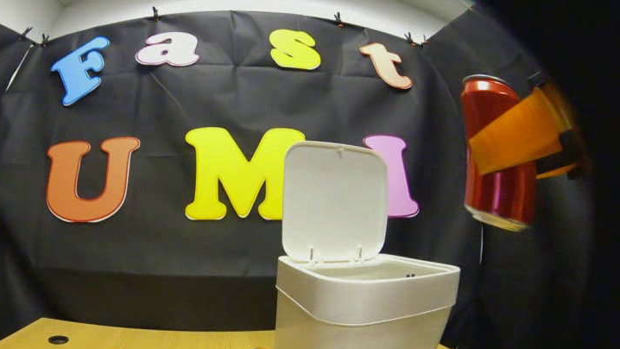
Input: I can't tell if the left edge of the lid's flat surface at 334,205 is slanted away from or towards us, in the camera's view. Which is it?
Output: Towards
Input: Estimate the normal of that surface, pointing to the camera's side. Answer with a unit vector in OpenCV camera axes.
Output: (0.39, -0.15, -0.91)
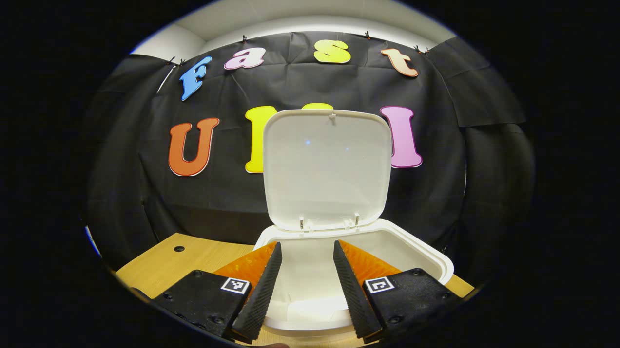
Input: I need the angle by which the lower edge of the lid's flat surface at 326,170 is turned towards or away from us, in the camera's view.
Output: Away by 7 deg
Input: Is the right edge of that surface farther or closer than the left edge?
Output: Farther
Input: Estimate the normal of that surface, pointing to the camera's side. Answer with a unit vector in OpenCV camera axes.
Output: (0.09, 0.14, -0.99)
